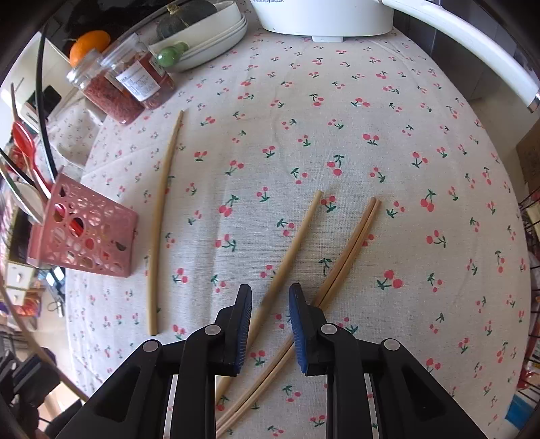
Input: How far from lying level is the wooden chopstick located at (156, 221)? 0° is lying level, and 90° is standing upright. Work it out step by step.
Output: Ends: upper (182, 110); lower (154, 335)
Axis, lower to upper (right, down, forward): x=-0.03, y=-0.95, z=0.32
Up: x=-0.24, y=-0.30, z=-0.92
Result: 0 degrees
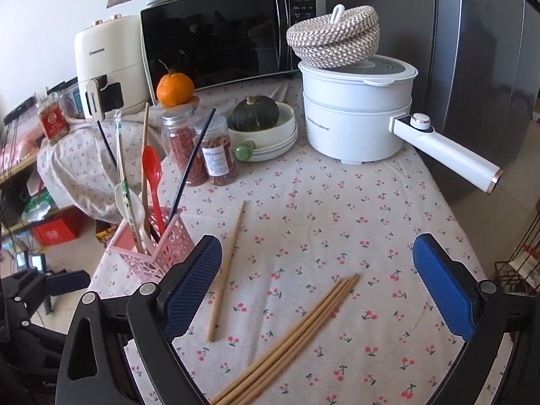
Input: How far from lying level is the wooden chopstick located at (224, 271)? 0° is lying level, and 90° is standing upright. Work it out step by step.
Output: Ends: upper (244, 201); lower (209, 342)
Axis, lower to upper (right, down, forward): x=0.14, y=-0.68, z=0.72
Up: x=-0.14, y=-0.73, z=-0.67
Result: 0 degrees
